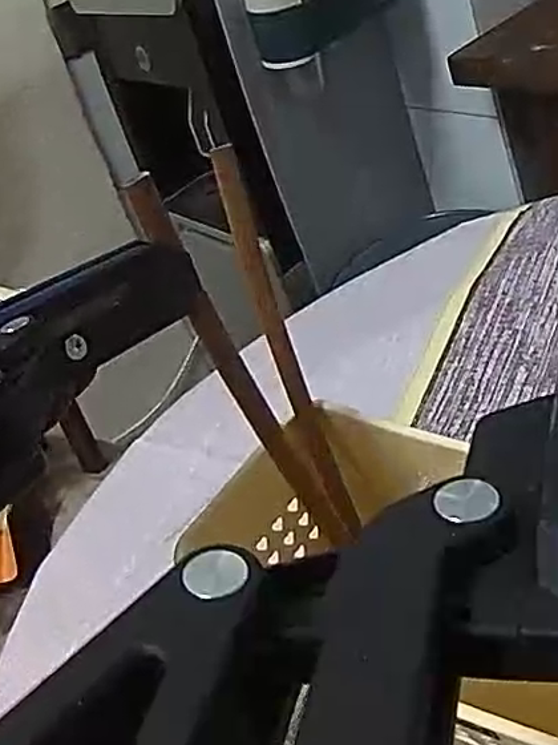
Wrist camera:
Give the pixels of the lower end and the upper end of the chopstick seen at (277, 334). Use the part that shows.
(346, 520) and (222, 143)
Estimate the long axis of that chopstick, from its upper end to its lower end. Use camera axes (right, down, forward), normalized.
[0.31, 0.92, 0.23]
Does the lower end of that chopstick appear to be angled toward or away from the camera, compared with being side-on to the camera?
away from the camera
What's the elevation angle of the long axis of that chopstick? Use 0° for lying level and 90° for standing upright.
67°
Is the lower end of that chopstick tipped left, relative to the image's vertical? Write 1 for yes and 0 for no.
0
